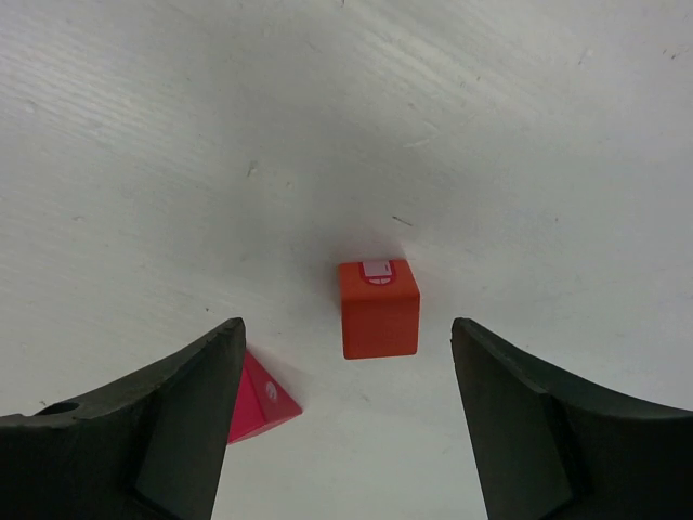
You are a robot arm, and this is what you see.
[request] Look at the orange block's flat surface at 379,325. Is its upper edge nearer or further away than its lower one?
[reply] nearer
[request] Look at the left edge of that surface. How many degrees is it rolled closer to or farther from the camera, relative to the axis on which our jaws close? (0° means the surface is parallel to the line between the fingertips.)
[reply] closer by 5 degrees
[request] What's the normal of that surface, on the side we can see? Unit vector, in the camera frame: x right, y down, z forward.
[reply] (0.07, 0.44, -0.90)
